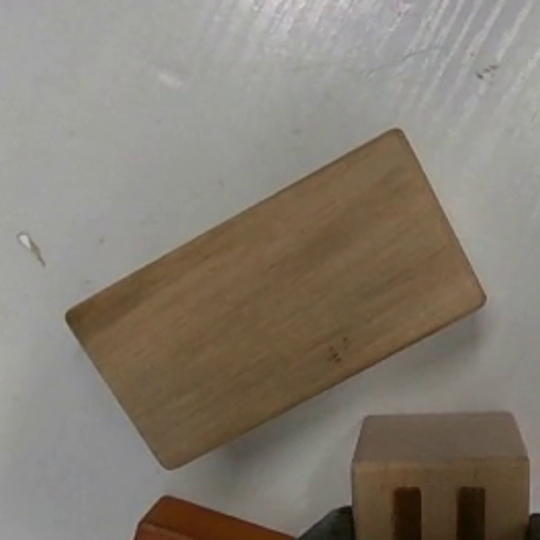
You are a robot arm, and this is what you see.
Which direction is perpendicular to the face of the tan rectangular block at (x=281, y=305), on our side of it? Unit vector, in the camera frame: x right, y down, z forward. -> (-0.18, 0.11, -0.98)
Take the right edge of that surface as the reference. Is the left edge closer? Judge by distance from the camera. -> no
